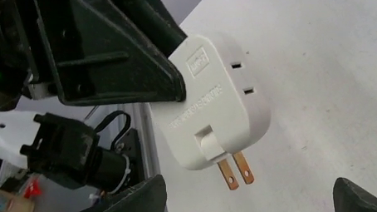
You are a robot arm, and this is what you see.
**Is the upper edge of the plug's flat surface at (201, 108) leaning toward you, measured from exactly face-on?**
yep

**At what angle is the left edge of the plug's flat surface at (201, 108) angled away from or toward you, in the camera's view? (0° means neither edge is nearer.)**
46° away

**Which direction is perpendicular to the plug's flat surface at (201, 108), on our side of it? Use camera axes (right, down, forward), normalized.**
x=-0.73, y=0.20, z=-0.65

